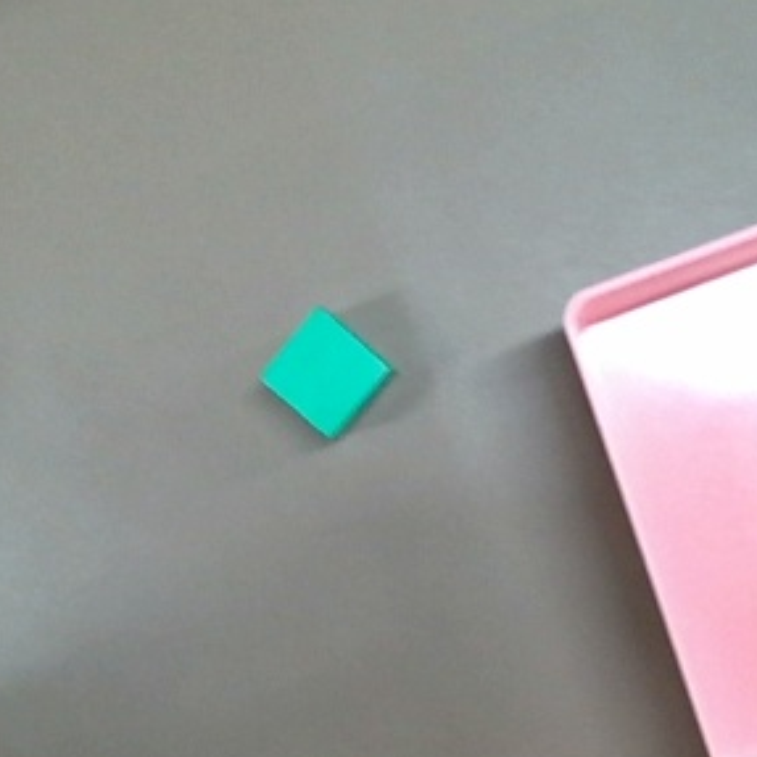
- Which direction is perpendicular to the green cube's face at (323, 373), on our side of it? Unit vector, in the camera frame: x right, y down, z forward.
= [-0.10, 0.02, -0.99]
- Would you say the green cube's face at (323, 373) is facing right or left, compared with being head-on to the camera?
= Left
